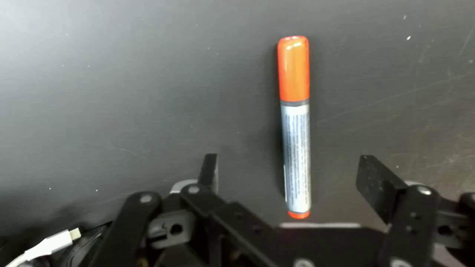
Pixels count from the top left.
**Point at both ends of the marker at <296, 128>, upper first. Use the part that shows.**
<293, 36> and <299, 218>

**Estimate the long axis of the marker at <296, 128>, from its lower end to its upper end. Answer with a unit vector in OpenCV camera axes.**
x=-0.12, y=-0.89, z=-0.43

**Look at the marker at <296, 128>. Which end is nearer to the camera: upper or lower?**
The upper end

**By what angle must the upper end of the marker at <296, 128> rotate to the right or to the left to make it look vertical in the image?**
Turn it to the right by 2°

